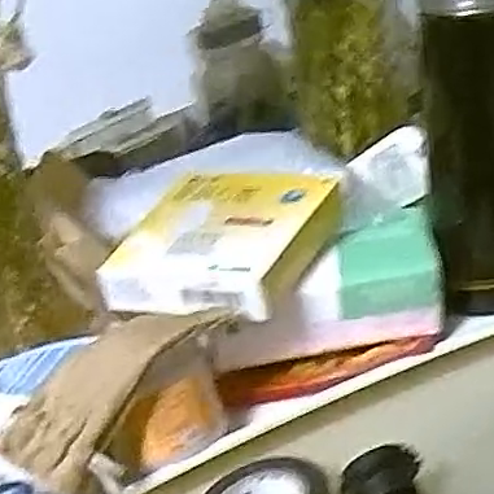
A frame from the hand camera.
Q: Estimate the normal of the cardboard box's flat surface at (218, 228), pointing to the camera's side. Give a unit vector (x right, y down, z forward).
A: [-0.21, -0.82, -0.54]
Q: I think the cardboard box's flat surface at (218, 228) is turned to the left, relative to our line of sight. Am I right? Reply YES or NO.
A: YES
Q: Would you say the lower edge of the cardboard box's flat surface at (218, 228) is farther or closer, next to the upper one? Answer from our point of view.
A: Closer
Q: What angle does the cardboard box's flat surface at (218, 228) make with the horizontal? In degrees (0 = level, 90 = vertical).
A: 10 degrees
